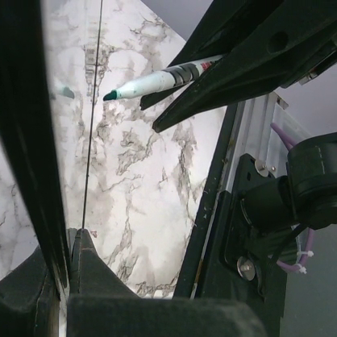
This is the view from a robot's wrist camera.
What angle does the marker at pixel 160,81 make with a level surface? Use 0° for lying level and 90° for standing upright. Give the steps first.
Ends: right 223,60; left 103,99
Axis, left to right (right, down, forward): [0.61, -0.34, 0.71]
Up: [0.64, -0.43, -0.64]
Result: 4°
